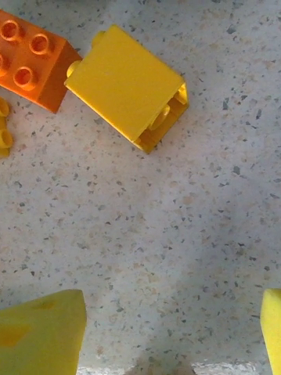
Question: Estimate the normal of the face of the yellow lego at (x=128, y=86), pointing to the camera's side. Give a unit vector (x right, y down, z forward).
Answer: x=-0.20, y=-0.04, z=-0.98

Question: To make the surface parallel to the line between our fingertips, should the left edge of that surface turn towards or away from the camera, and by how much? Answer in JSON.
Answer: {"turn": "towards", "degrees": 6}

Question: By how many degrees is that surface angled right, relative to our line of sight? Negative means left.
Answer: -14

